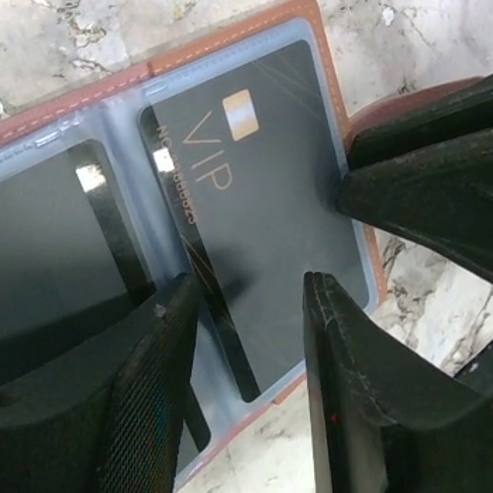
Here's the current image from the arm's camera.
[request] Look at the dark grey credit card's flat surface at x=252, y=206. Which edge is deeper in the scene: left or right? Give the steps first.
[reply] Normal (right, down, forward): (0.62, 0.18, -0.76)
Result: Right.
